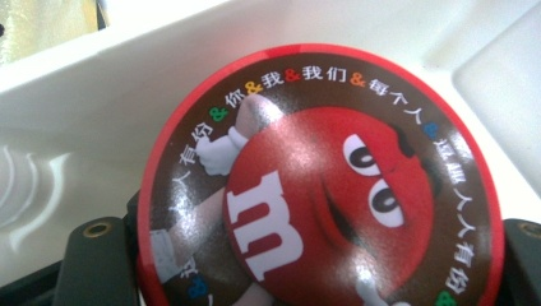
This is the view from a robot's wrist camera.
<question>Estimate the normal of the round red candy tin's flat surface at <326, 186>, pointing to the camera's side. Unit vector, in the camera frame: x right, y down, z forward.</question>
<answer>x=0.01, y=-0.21, z=-0.98</answer>
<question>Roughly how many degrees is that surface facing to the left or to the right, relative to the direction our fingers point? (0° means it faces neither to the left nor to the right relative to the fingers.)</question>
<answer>0 deg</answer>
